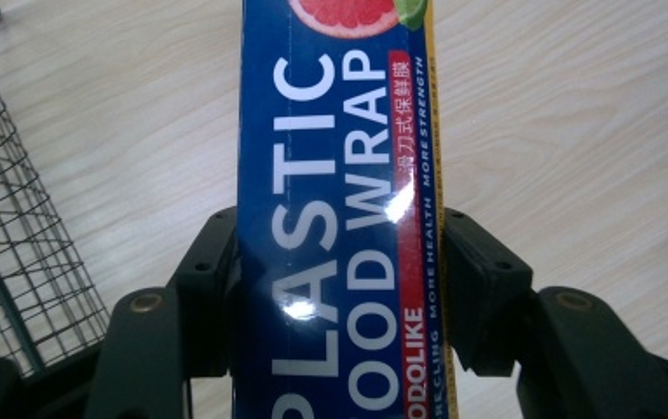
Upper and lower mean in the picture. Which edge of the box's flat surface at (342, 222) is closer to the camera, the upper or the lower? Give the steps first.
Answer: Normal (right, down, forward): [-0.01, -0.17, -0.98]
Result: Lower
